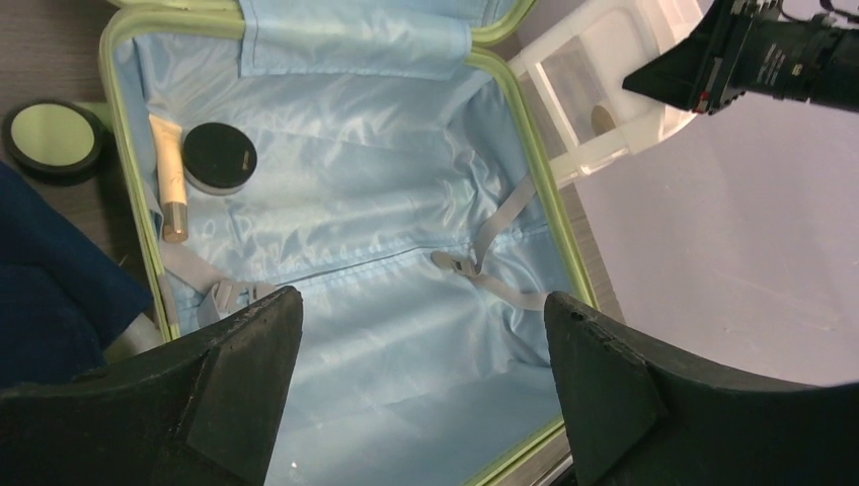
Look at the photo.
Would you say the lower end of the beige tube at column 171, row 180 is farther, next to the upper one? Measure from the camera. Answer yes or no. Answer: no
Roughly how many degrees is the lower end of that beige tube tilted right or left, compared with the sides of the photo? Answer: 5° right
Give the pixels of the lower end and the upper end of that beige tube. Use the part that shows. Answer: column 177, row 242 and column 166, row 115
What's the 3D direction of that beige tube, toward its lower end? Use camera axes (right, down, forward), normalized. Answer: (0.29, 0.88, -0.37)
